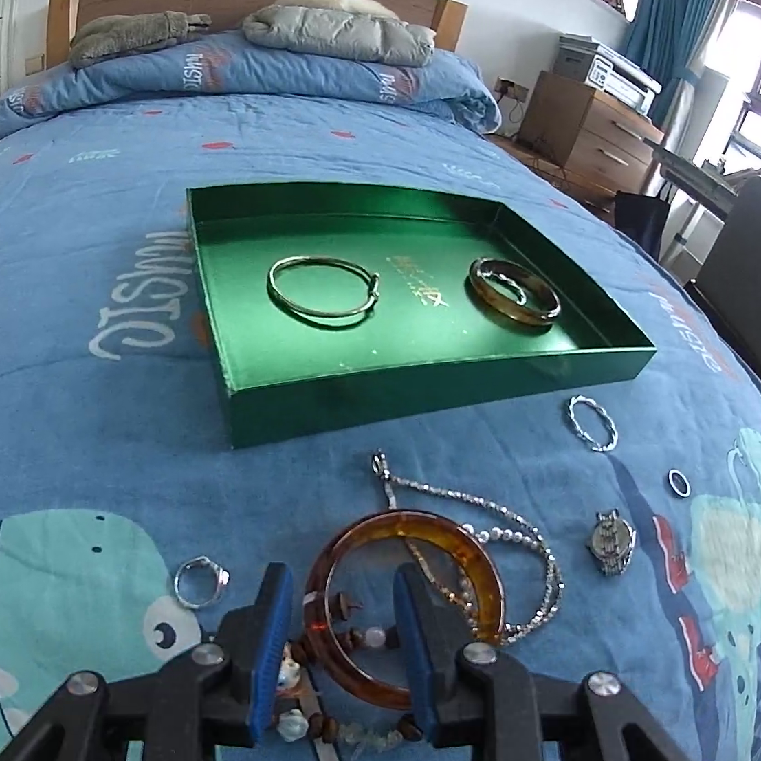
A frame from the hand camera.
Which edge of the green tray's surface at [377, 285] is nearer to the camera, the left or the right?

Left.

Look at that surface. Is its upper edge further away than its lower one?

Yes.

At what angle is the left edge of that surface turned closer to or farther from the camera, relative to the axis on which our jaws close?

Closer by 9°.

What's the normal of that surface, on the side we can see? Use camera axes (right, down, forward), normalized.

[0.24, -0.68, -0.69]

